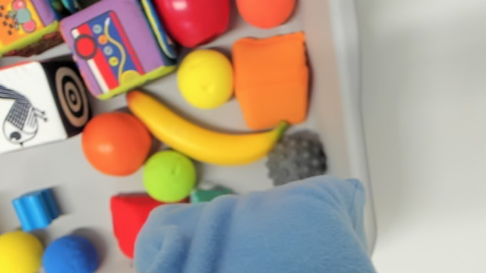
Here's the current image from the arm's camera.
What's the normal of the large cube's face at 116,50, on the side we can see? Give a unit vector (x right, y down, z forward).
x=0.00, y=0.19, z=-0.98
